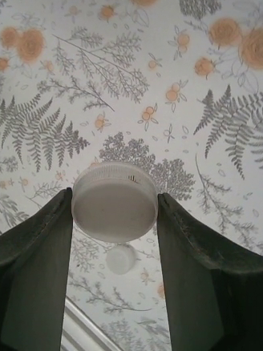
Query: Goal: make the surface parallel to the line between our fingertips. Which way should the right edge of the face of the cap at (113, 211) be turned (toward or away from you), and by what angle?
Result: 0 degrees
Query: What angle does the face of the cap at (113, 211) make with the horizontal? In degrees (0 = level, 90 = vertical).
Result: 38 degrees
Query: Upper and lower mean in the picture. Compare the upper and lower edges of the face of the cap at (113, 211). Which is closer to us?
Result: upper
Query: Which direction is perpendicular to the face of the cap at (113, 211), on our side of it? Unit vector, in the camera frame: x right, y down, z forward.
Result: (0.03, 0.57, -0.82)
